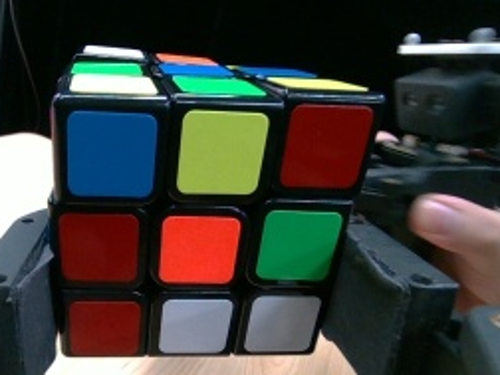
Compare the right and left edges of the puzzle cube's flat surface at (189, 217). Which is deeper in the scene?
The right edge.

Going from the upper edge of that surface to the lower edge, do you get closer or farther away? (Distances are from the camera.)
Farther away.

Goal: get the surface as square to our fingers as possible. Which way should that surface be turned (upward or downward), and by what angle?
Turn it upward by 7°.

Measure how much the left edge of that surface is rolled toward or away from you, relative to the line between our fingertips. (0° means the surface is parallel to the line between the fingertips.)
Toward me by 3°.

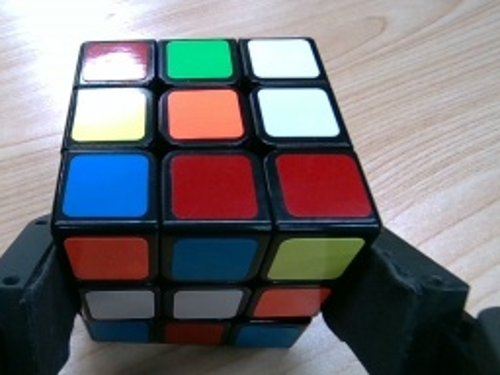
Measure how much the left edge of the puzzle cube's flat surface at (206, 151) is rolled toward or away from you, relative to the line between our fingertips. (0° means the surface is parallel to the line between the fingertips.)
Away from me by 1°.

